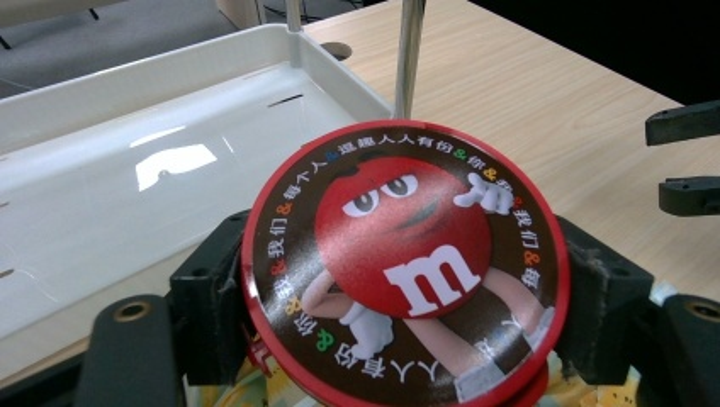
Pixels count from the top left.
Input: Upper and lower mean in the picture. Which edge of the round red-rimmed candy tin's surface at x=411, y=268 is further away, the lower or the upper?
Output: Upper.
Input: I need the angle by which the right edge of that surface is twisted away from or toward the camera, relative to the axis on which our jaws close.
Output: 0 deg.
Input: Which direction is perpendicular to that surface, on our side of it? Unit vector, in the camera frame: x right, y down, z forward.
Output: [0.00, -0.52, -0.85]
